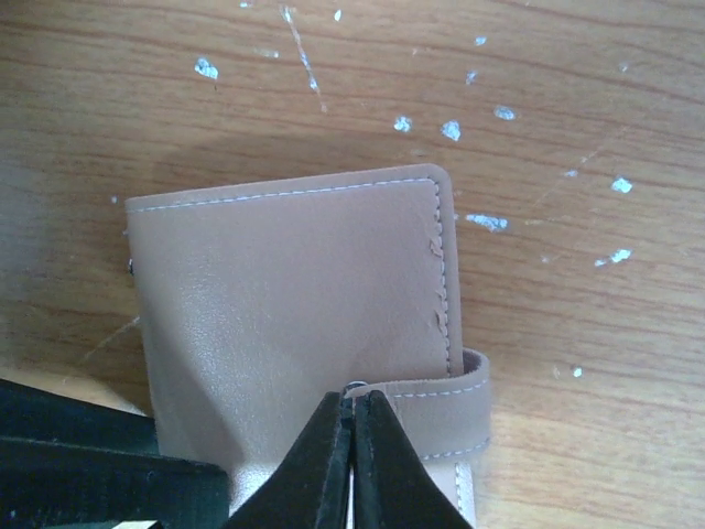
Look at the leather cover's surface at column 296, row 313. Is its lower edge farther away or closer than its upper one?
farther away

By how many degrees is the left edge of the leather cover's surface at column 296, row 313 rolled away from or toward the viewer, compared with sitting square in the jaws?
0°

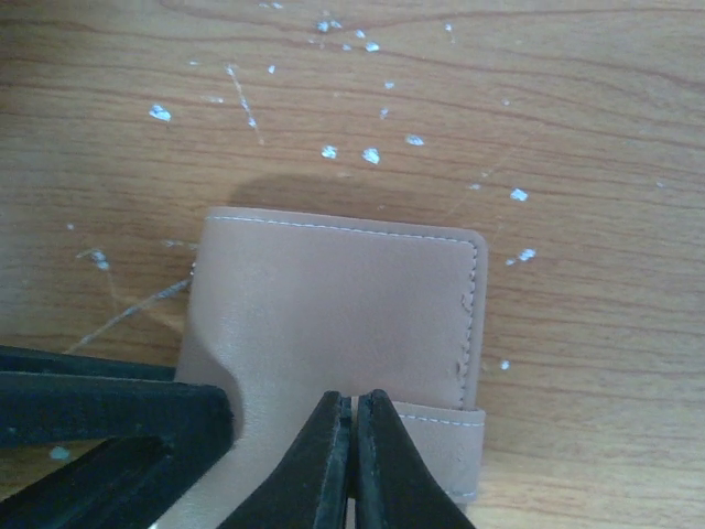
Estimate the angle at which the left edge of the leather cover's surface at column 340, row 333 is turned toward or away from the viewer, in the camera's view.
0°

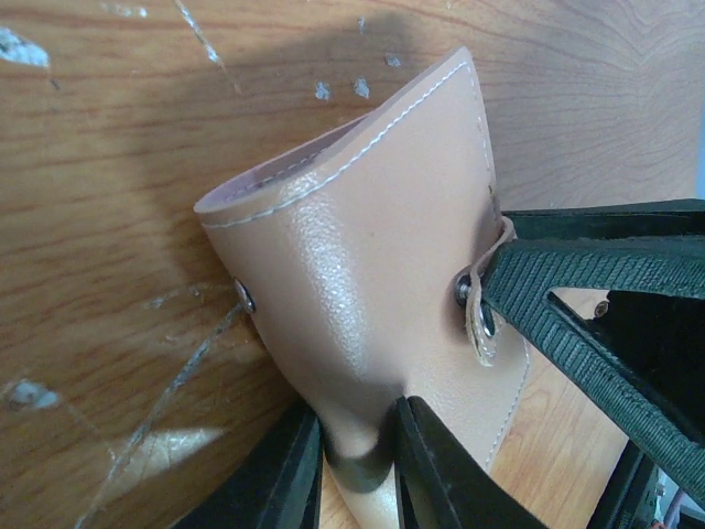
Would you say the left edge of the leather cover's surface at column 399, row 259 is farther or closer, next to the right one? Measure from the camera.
closer

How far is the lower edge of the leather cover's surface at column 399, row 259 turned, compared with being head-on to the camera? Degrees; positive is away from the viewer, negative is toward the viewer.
8

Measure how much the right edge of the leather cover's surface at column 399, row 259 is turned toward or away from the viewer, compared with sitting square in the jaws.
48° away

